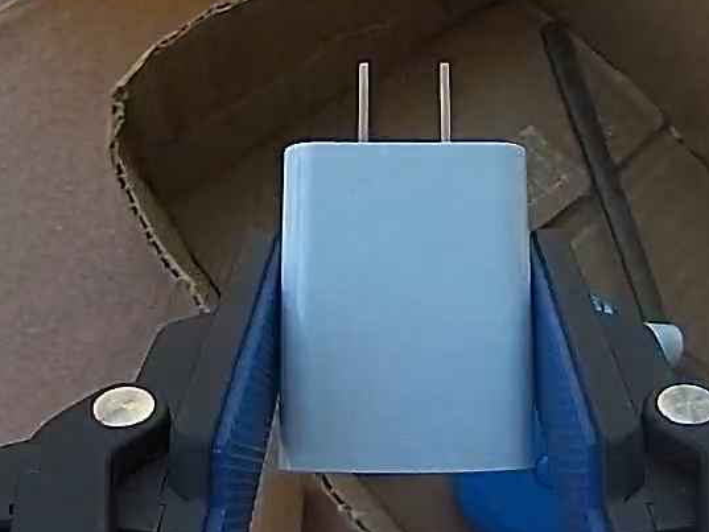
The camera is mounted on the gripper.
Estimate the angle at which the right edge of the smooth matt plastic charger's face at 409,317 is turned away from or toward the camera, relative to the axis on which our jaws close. 0°
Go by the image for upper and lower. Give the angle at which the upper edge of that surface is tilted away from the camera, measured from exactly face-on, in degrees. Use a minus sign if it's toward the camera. 4
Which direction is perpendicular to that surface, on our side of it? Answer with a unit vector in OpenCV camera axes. [-0.05, -0.13, -0.99]
